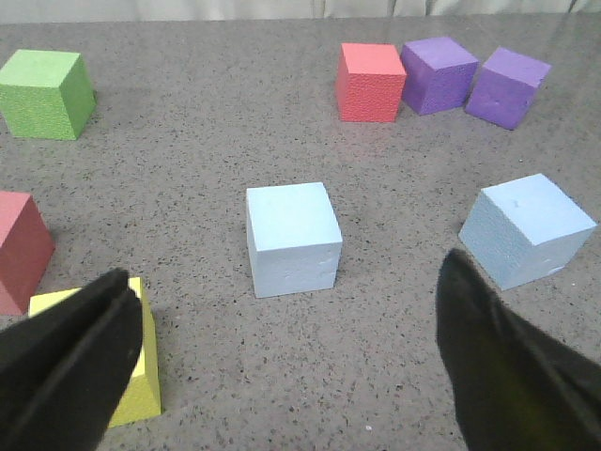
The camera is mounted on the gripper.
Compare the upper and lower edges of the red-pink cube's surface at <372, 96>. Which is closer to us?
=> Upper
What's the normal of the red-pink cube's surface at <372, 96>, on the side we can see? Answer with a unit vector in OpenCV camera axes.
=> (0.05, 0.76, -0.65)
